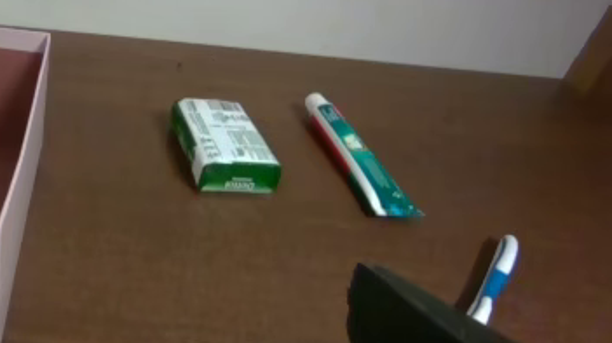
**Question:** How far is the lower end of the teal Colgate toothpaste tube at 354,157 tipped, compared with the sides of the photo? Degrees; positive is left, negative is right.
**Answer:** -36

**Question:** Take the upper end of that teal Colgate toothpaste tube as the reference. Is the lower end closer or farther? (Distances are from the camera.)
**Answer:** Closer.

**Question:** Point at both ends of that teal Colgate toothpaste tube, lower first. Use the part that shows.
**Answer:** 403,224 and 309,95

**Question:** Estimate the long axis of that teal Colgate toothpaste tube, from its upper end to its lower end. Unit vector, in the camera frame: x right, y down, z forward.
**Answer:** (0.35, 0.66, -0.67)

